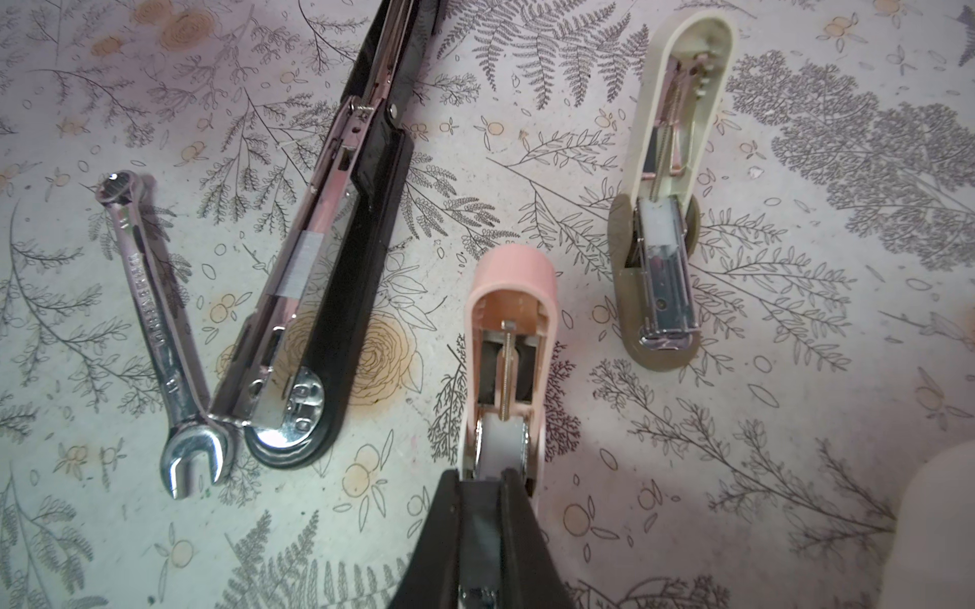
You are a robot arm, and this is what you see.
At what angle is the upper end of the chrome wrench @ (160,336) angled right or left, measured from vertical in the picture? Left by 17 degrees
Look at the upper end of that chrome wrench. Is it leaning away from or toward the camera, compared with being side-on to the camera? Away
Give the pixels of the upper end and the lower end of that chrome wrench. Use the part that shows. (111,170) and (206,488)
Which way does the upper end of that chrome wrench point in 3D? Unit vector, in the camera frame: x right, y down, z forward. [-0.56, -0.78, 0.29]
